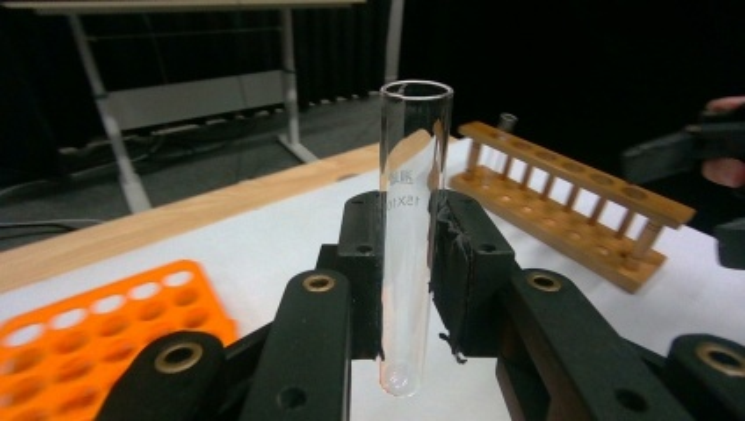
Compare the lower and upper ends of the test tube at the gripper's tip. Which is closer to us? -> Upper.
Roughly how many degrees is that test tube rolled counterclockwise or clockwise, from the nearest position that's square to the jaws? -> 1 deg CW.
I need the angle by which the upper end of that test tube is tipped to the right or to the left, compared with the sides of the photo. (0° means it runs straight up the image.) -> 4 deg right.
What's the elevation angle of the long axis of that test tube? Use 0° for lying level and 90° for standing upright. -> 82 deg.
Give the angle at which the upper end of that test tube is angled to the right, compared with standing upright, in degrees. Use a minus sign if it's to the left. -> -4
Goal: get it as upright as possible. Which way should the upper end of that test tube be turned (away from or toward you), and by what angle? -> Turn it 8 deg toward me.
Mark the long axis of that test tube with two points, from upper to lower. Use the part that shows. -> (419, 81) and (399, 396)
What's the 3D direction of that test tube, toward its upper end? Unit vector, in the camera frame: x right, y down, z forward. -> (0.01, -0.90, -0.43)
